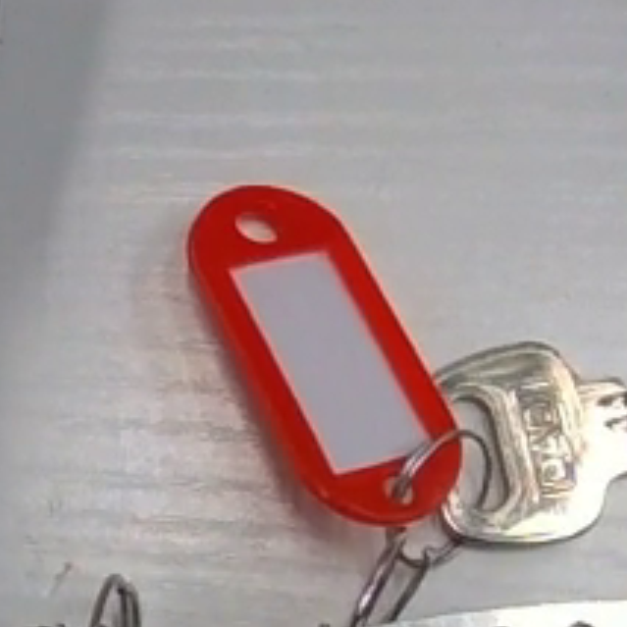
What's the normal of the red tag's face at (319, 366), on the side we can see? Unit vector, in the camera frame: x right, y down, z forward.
[0.11, -0.43, -0.89]
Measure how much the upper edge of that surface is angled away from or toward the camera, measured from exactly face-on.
Away from the camera by 24°.
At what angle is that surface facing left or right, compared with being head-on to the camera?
Right by 8°.
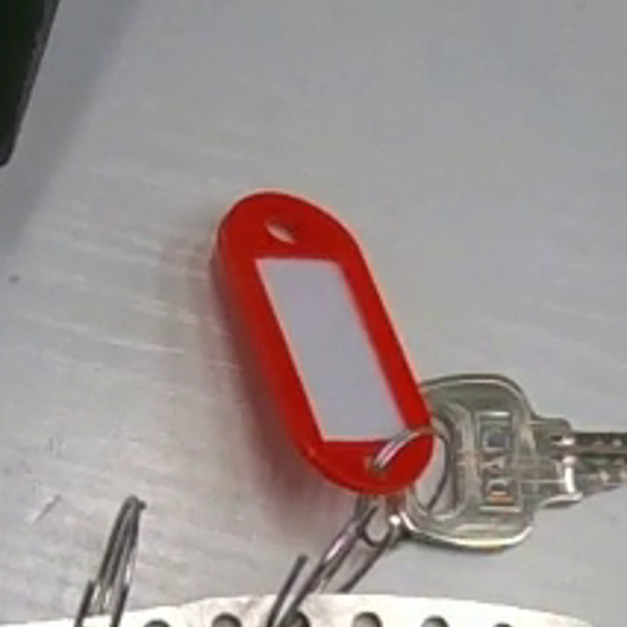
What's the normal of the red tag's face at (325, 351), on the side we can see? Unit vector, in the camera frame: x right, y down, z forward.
[0.32, -0.58, -0.75]
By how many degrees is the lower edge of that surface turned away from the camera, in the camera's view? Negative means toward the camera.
-36
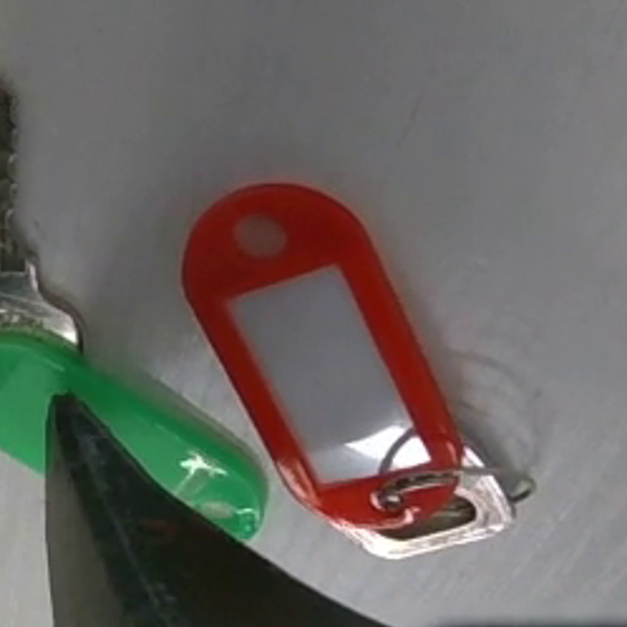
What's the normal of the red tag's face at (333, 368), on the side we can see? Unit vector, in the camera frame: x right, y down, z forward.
[-0.11, 0.52, -0.85]
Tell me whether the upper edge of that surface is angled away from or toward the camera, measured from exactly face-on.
Toward the camera.
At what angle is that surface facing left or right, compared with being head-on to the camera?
Left by 7°.
